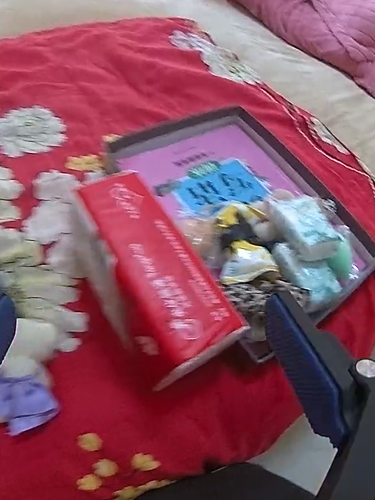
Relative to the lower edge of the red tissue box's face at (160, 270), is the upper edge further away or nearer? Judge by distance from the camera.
Further away.
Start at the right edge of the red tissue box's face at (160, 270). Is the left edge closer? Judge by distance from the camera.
Yep.
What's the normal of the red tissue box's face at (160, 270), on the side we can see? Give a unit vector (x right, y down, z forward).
x=0.25, y=-0.52, z=-0.82
